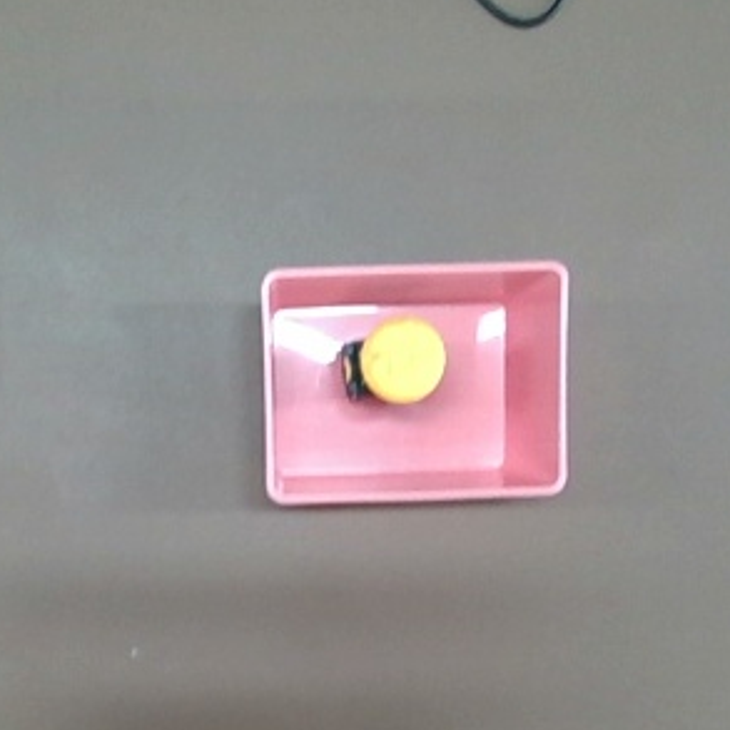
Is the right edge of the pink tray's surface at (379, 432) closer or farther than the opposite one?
farther
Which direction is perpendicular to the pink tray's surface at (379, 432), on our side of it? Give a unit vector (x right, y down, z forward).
[0.17, -0.05, -0.98]
